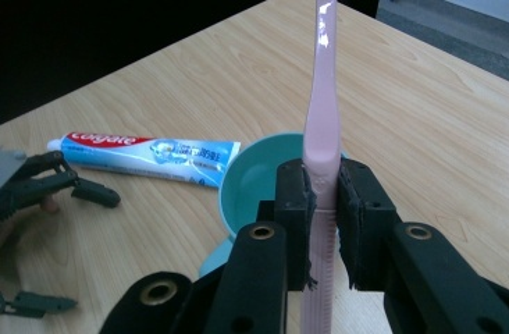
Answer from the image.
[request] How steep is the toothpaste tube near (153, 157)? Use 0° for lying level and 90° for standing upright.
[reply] 5 deg
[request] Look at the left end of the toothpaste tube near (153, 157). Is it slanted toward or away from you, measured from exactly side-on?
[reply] away from me
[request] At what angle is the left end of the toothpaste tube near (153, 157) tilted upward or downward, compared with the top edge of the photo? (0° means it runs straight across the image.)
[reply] upward by 7 deg
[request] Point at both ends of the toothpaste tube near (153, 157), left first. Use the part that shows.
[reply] (47, 145) and (237, 167)
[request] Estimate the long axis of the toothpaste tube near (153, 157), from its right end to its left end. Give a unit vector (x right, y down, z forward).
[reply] (-0.97, -0.11, 0.19)
